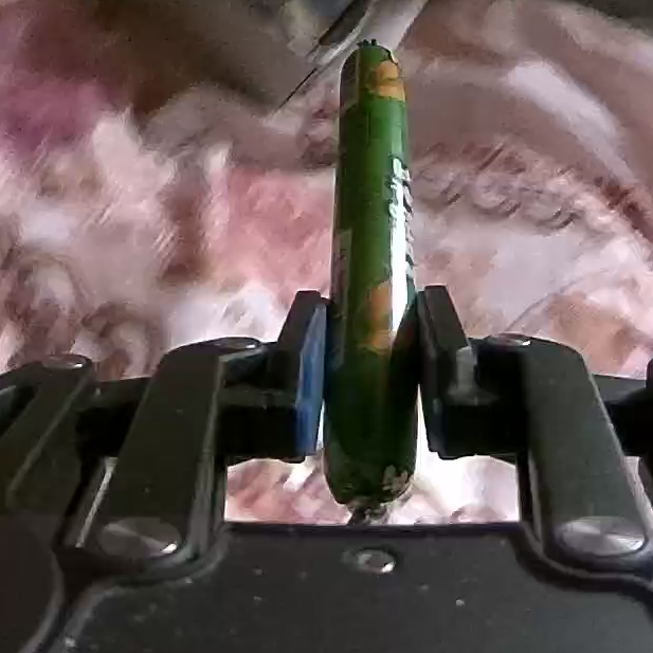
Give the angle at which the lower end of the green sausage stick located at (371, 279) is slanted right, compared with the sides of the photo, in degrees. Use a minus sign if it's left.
0
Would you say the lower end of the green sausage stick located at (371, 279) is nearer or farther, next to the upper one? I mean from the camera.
nearer
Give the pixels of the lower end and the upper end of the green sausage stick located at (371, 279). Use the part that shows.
(370, 517) and (371, 40)
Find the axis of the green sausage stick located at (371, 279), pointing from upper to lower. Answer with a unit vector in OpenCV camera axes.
x=-0.04, y=0.85, z=-0.52
